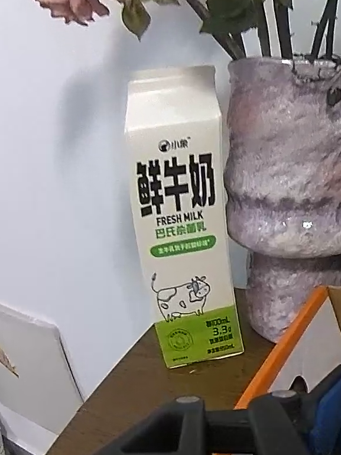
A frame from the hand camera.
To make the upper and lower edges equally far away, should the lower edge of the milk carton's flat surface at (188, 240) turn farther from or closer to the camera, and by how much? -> turn it closer to the camera by 21°
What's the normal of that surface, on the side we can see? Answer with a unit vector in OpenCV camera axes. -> x=0.02, y=0.32, z=-0.95
